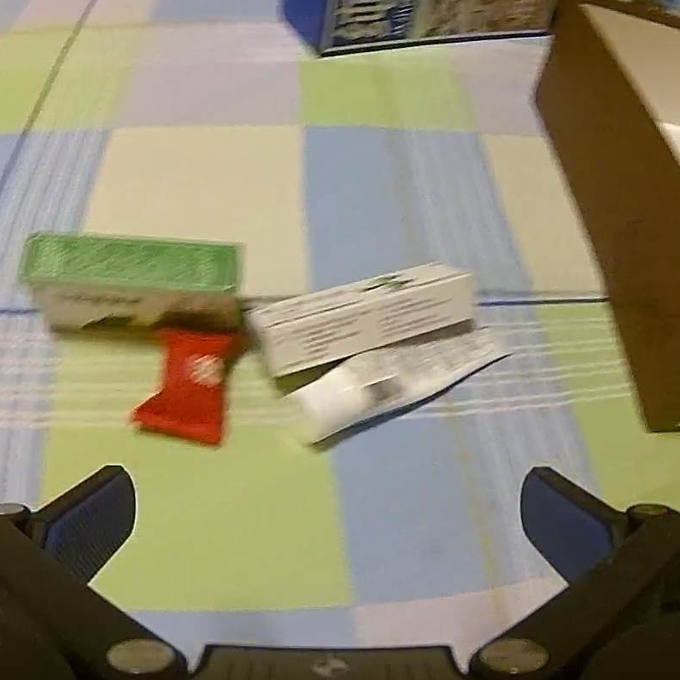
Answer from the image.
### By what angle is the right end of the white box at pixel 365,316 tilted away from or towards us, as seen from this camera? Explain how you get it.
Ends: right 473,284; left 256,348
Axis, left to right (right, down, forward): x=0.90, y=-0.27, z=0.35
Result: 24° away from us

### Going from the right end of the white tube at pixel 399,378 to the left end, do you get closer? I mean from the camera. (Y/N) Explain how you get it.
Ends: left 294,415; right 504,340
Axis, right to left (right, down, forward): x=-0.81, y=0.23, z=-0.54
Result: Y

